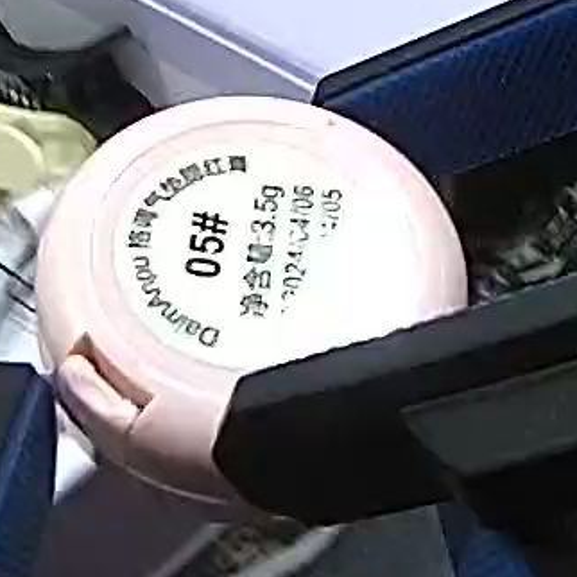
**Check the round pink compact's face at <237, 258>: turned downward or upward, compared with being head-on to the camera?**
Upward

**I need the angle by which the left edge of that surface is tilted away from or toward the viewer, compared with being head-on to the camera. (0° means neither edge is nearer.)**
2° toward the viewer

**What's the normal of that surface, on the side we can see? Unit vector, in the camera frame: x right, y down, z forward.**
[0.07, -0.44, -0.89]

